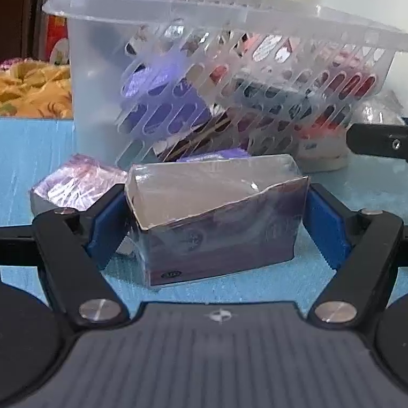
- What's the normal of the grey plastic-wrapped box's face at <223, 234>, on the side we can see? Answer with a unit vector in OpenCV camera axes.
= (0.32, 0.44, -0.84)
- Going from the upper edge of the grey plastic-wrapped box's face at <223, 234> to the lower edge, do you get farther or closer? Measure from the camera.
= farther
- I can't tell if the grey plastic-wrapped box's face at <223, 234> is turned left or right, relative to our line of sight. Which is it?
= right
